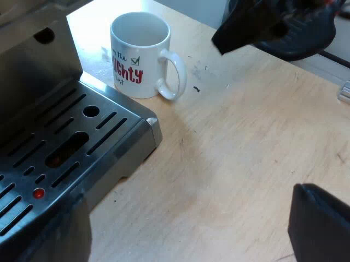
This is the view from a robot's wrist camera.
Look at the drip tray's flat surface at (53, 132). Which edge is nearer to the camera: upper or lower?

Lower.

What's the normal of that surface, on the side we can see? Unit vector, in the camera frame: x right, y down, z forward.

[0.10, -0.63, -0.77]

